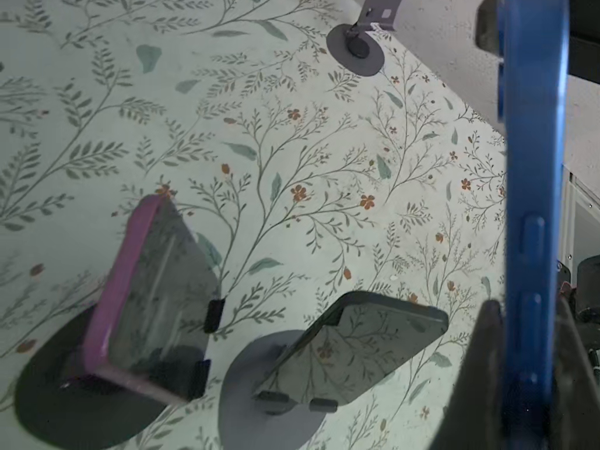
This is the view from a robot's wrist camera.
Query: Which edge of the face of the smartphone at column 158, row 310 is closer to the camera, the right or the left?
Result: left
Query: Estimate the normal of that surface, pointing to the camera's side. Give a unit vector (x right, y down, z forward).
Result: [1.00, 0.02, -0.09]
